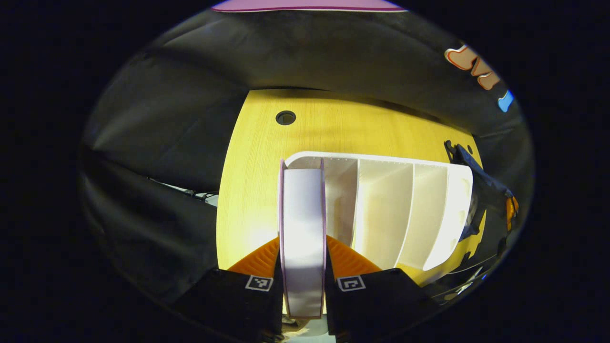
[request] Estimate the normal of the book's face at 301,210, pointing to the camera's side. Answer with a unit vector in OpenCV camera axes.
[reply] (0.00, -0.29, -0.96)
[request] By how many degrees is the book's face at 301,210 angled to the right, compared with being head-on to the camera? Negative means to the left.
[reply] -1
